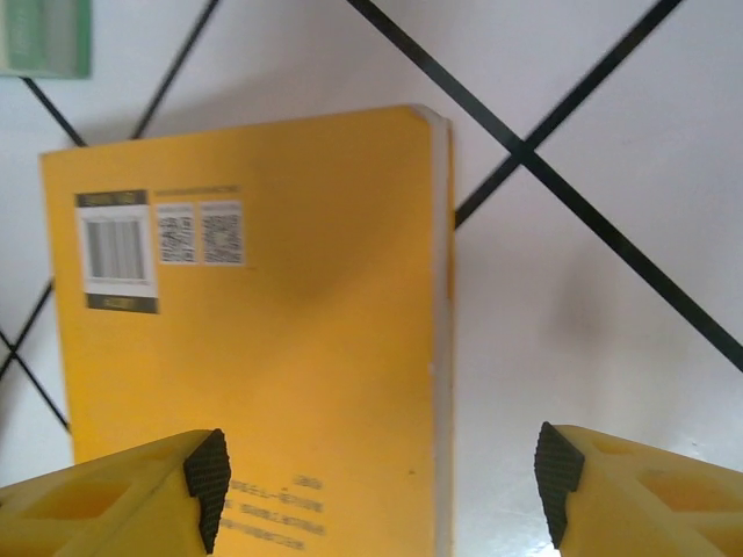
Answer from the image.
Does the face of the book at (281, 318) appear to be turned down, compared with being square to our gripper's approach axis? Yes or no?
No.
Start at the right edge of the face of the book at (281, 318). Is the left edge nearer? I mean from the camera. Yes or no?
No.
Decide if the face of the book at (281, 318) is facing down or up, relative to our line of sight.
Down.
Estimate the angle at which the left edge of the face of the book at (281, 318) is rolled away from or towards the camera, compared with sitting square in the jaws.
22 deg away.
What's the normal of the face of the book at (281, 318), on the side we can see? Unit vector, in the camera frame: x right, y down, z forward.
(-0.38, 0.14, -0.91)
